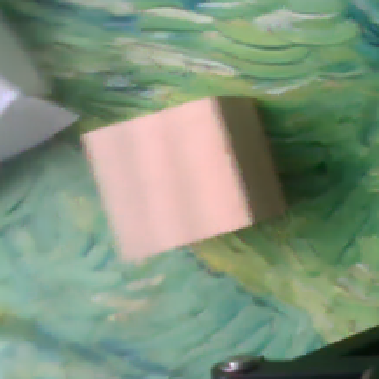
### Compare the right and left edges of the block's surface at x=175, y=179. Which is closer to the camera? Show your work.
Normal (right, down, forward): x=-0.39, y=0.09, z=-0.92
Result: The right edge

